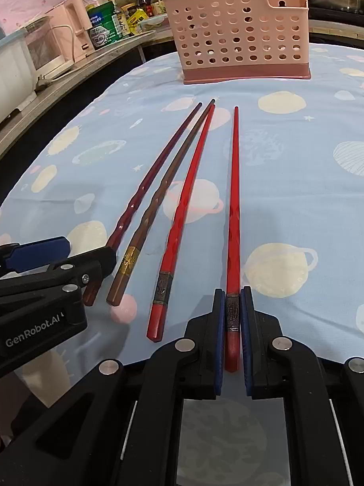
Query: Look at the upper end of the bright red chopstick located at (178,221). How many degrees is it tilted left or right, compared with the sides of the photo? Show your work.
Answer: Ends: upper (214,104); lower (153,341)
Result: right by 14 deg
